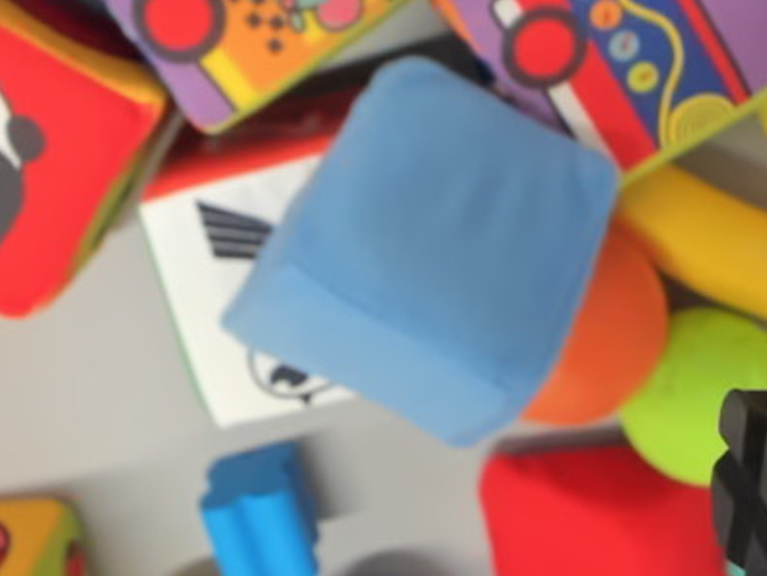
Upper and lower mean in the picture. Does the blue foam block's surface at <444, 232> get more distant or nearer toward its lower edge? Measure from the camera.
nearer
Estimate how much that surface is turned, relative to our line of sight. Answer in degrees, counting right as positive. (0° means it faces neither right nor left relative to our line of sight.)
17
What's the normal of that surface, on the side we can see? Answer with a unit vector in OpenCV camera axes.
(0.23, -0.13, -0.96)
